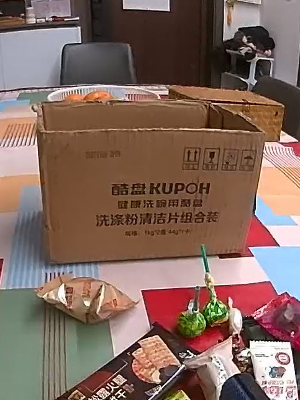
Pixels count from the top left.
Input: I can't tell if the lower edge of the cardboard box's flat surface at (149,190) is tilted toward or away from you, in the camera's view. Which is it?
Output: away from me
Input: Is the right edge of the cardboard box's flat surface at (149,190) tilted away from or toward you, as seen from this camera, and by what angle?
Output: 14 deg away from me
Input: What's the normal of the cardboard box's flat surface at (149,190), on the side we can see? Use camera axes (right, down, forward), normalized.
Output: (0.22, 0.45, -0.86)
